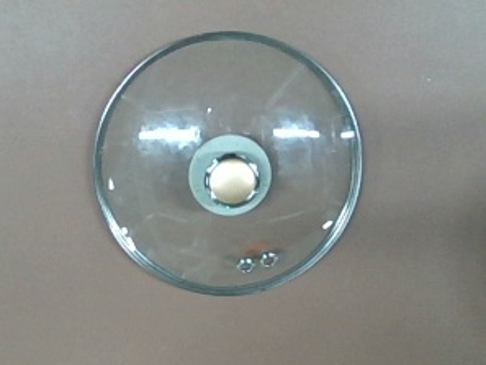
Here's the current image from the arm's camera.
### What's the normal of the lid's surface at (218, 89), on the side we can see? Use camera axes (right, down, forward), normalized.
x=0.09, y=0.17, z=-0.98

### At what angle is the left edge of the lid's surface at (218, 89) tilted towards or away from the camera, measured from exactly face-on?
3 deg towards the camera

